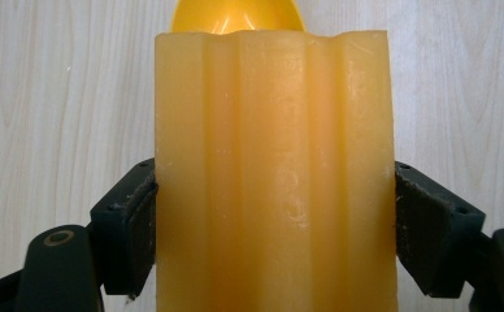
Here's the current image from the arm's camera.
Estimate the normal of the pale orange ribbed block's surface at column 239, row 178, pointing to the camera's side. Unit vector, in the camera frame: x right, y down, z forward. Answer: [-0.10, 0.02, -0.99]
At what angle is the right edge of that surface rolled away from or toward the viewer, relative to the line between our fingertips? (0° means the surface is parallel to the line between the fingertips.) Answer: 7° toward
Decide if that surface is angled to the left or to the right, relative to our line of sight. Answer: Left
